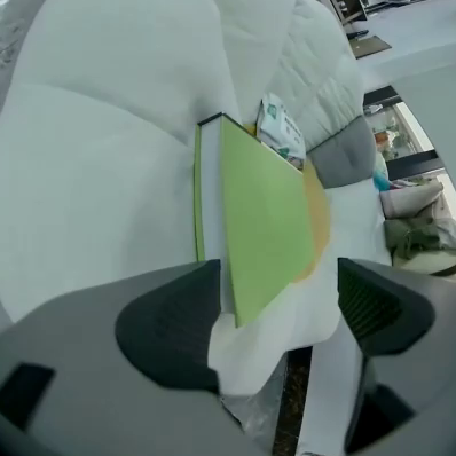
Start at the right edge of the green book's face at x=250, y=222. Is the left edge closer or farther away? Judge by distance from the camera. closer
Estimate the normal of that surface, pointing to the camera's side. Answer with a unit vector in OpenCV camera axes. [0.75, -0.06, -0.66]
